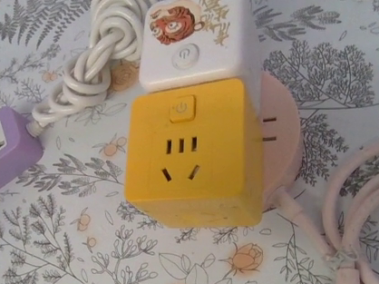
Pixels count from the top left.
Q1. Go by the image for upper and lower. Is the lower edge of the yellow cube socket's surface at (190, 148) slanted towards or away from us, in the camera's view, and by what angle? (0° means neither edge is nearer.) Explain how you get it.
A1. Normal (right, down, forward): (-0.30, -0.39, -0.87)
Result: Towards by 23 degrees.

